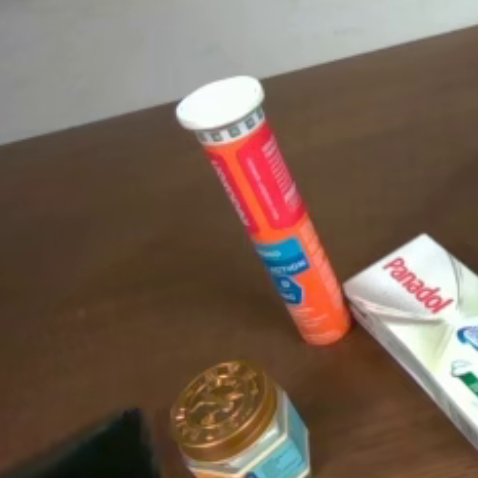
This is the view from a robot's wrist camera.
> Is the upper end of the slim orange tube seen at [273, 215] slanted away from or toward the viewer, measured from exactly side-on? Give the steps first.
Ends: upper [208, 84]; lower [336, 339]
Axis, lower to upper (right, down, forward): (-0.39, -0.71, -0.59)
Result: Toward.
